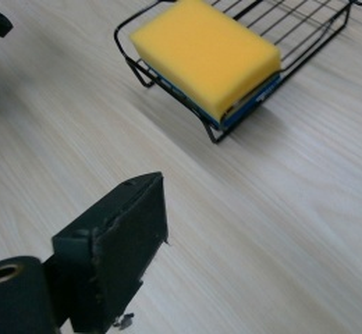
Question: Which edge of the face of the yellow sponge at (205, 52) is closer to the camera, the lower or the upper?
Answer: the lower edge

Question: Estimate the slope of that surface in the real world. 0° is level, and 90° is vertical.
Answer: 2 deg

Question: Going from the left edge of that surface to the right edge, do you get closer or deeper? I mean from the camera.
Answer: closer

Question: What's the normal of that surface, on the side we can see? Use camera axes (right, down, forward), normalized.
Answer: [-0.33, -0.42, -0.84]

